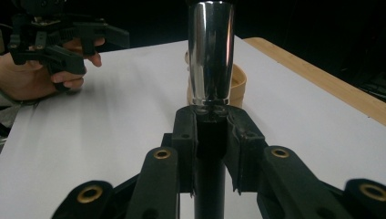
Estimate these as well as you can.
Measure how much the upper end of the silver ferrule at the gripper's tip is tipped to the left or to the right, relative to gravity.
5° left
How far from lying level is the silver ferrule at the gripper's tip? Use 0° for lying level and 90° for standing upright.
53°
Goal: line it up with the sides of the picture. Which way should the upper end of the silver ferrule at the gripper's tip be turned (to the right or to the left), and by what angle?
0°
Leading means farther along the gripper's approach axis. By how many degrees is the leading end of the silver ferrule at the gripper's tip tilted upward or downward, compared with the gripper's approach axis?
75° up
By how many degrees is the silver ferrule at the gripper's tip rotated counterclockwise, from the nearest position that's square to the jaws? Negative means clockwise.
1
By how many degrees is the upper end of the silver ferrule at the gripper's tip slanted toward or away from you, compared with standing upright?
37° away
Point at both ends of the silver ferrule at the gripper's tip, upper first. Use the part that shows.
(211, 1) and (211, 105)
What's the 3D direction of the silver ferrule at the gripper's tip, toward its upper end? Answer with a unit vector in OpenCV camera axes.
[0.00, -1.00, -0.05]
